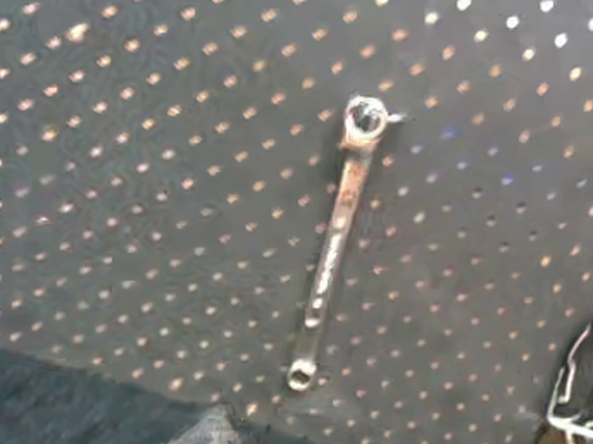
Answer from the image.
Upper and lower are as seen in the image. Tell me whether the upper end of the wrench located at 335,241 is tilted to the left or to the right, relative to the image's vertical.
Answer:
To the right
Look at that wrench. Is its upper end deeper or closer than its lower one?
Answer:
Closer
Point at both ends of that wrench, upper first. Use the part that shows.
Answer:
373,98 and 295,391
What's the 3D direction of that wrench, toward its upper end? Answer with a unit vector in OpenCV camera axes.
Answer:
x=0.18, y=-0.83, z=-0.53
